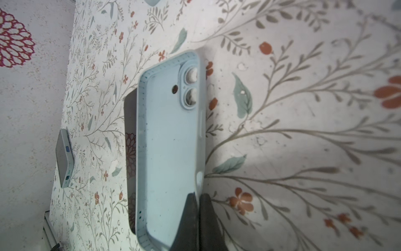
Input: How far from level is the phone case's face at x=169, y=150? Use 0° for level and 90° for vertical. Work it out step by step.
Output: Normal (right, down, forward): x=-0.56, y=-0.07, z=-0.82
Up: x=-0.59, y=-0.09, z=-0.80
Result: 2 degrees
